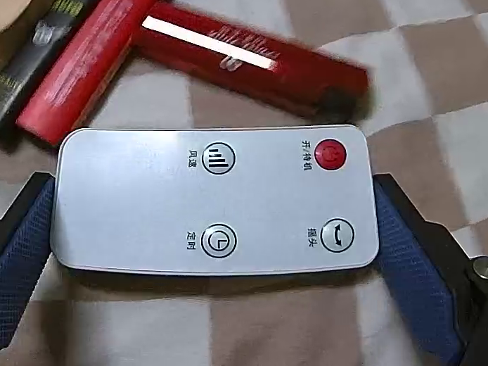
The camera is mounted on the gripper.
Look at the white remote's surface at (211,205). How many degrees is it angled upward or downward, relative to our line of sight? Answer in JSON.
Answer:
{"direction": "up", "degrees": 11}
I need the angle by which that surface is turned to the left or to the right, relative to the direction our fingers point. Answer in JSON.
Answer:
{"direction": "left", "degrees": 2}
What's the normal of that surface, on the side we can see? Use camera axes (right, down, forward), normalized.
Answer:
x=0.04, y=-0.24, z=-0.97
